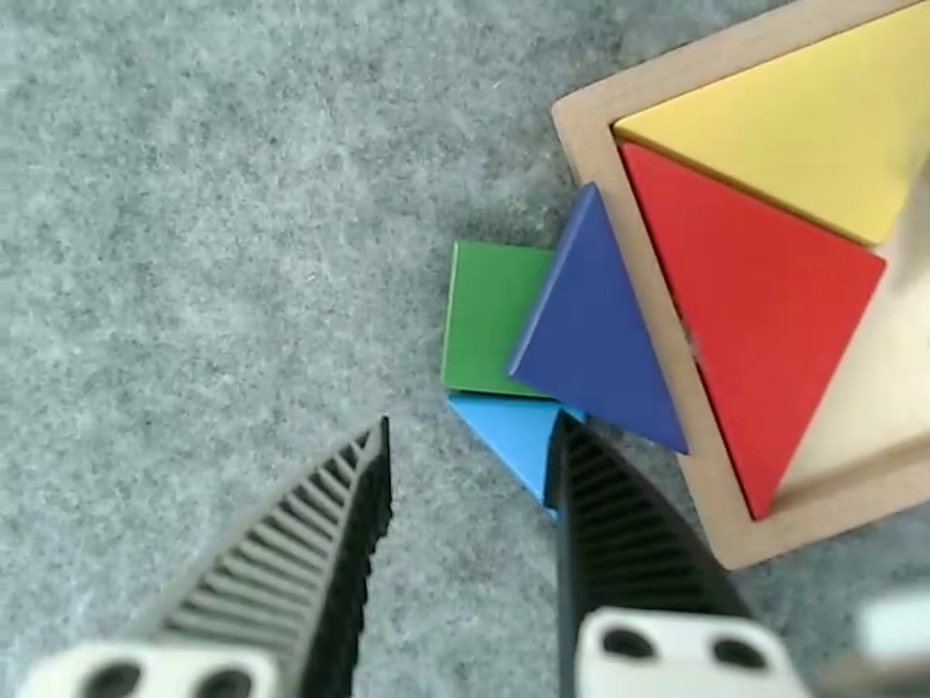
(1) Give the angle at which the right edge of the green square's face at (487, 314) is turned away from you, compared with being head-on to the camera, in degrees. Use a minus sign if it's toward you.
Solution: 8
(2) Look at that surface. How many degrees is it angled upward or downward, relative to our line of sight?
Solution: up by 7°
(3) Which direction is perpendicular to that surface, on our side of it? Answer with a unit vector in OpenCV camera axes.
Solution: [0.11, -0.07, -0.99]
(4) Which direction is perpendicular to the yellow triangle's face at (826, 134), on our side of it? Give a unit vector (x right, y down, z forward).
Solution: [-0.09, 0.15, -0.98]
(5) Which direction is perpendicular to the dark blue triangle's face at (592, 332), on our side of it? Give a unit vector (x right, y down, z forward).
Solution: [0.10, 0.01, -0.99]
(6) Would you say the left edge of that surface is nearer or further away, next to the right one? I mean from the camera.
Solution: nearer
